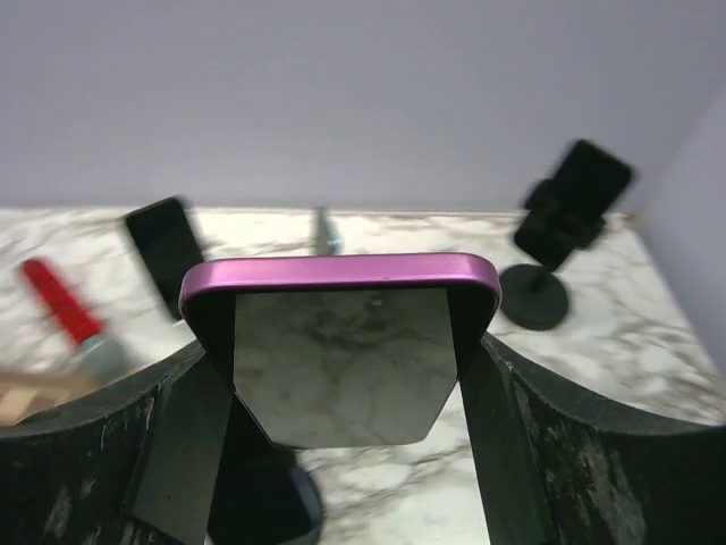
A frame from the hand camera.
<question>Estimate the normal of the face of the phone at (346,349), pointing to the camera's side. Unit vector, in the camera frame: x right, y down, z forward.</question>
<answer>[0.02, 0.83, -0.55]</answer>
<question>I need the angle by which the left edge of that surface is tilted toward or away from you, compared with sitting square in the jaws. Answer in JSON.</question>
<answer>{"direction": "toward", "degrees": 1}</answer>
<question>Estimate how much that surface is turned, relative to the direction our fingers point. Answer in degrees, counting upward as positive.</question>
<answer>-7</answer>
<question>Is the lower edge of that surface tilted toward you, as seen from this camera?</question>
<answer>no</answer>
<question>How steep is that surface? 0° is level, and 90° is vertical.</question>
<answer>82 degrees</answer>
